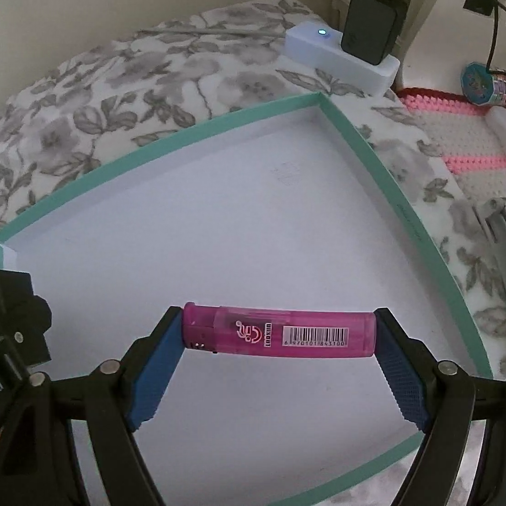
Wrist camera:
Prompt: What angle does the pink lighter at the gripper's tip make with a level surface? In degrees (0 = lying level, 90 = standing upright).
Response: 8°

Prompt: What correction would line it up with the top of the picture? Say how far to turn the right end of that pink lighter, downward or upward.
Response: Turn it 2° upward

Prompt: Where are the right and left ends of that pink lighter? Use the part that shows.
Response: (375, 335) and (180, 327)

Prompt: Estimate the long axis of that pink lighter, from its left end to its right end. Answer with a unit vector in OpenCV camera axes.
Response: [0.98, 0.01, -0.20]

